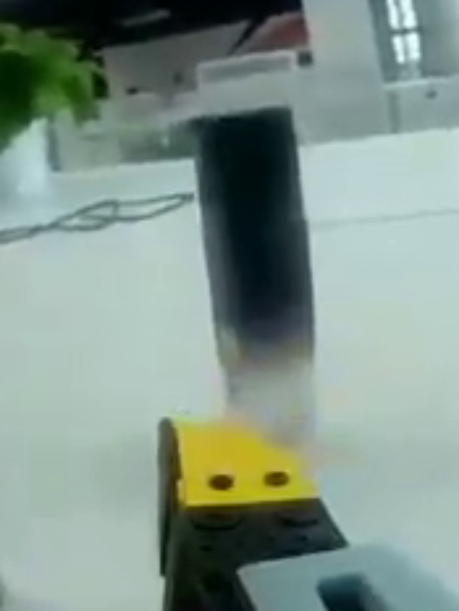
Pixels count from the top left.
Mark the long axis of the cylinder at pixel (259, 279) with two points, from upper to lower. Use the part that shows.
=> (233, 113) and (276, 444)
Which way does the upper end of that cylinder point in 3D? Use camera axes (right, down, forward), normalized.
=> [-0.14, -0.92, -0.37]
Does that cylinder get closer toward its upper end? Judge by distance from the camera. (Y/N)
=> Y
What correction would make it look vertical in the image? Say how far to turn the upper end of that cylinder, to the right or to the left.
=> Turn it right by 7°
